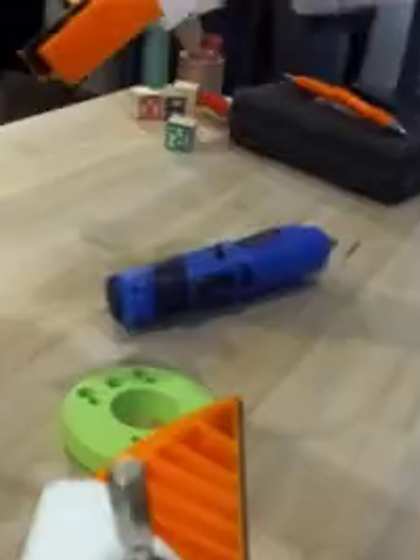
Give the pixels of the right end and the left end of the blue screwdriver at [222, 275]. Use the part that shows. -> [335, 240] and [110, 310]
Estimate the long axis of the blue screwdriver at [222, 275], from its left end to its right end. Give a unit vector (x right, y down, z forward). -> [0.76, -0.24, 0.60]
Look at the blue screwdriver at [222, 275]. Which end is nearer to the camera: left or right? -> left
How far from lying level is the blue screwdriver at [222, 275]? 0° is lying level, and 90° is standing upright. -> 2°
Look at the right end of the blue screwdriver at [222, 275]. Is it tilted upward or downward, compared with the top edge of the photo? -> up
